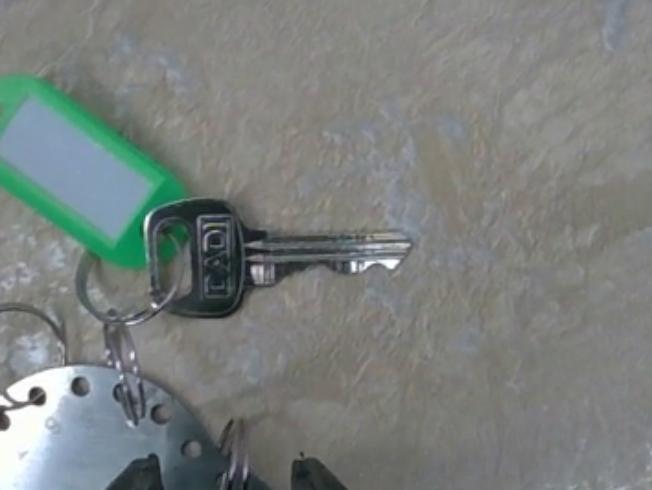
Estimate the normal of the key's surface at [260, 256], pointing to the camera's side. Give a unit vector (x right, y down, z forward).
x=0.12, y=0.08, z=-0.99

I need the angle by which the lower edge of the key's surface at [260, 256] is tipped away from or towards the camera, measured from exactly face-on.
6° away from the camera

